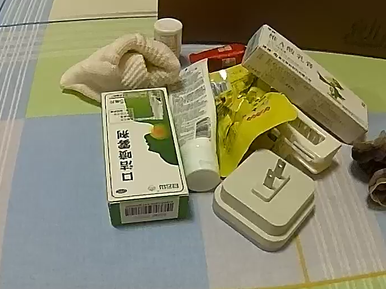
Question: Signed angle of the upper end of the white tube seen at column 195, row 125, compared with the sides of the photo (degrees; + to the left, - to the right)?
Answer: 4

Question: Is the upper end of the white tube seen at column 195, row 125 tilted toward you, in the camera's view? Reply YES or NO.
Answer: NO

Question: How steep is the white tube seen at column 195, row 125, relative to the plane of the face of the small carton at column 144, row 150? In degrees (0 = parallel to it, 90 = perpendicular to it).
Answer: 5 degrees.

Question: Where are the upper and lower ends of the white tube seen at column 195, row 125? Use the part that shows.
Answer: column 190, row 60 and column 200, row 191

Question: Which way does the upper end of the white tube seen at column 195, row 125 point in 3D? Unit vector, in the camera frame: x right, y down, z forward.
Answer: x=-0.04, y=-0.68, z=0.73

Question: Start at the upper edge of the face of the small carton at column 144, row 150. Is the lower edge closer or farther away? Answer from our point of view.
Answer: Closer.

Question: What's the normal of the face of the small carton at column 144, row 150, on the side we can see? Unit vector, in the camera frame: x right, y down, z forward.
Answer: x=0.08, y=-0.67, z=-0.74

